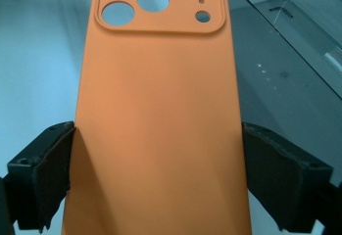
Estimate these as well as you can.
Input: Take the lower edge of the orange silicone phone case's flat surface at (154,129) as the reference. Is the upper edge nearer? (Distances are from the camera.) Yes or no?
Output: no
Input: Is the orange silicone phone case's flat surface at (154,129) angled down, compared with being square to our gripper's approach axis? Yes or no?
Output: no
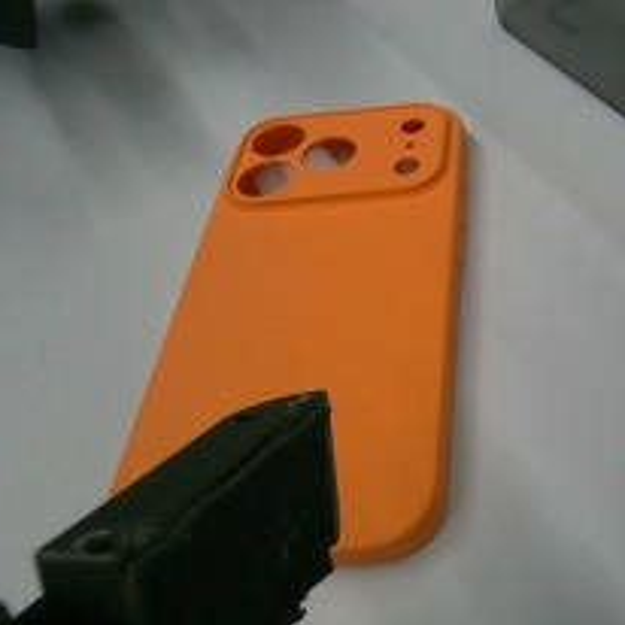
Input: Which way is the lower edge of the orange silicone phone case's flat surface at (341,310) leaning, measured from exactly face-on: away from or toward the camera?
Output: toward the camera
